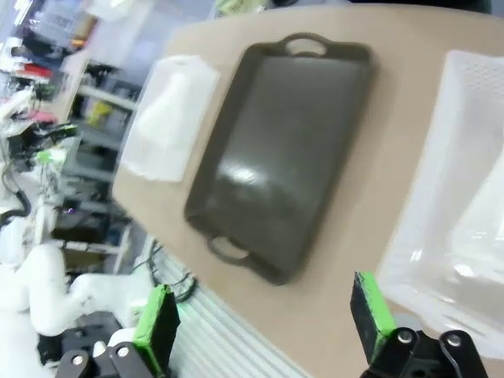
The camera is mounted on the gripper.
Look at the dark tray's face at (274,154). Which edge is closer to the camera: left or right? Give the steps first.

Normal (right, down, forward): (-0.66, -0.20, -0.73)
Result: The right edge

